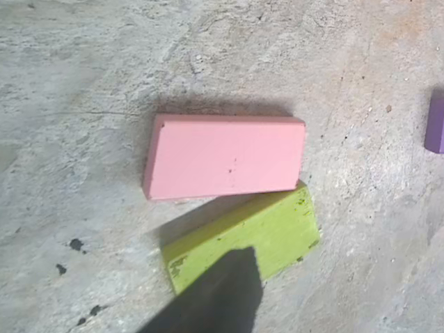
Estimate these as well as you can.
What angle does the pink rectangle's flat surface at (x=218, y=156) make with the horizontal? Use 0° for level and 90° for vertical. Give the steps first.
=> Normal (right, down, forward): x=0.25, y=0.28, z=-0.93
Up: x=0.27, y=0.26, z=-0.93
Result: 1°
